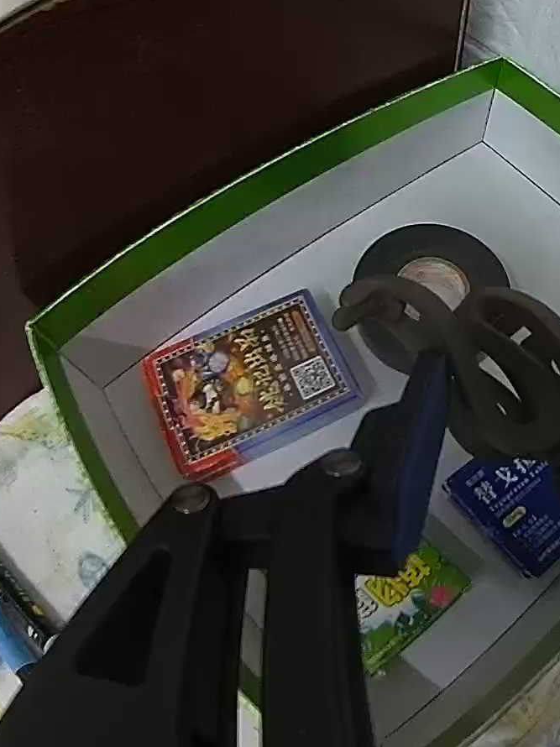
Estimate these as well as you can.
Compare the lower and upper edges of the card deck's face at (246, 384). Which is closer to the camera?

The lower edge.

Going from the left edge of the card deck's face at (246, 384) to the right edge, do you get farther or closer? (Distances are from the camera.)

Closer.

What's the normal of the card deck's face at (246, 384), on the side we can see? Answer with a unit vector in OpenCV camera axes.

x=-0.17, y=-0.34, z=-0.92

